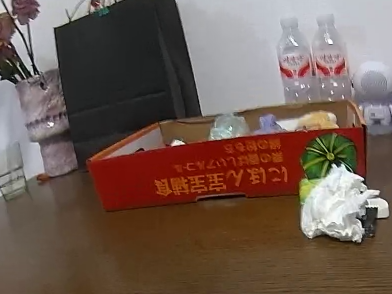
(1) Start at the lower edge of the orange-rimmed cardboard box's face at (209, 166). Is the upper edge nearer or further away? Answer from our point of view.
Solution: nearer
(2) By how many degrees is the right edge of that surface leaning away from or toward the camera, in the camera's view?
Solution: toward by 16 degrees
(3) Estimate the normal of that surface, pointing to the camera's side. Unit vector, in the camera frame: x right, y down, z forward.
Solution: x=-0.29, y=0.31, z=-0.91
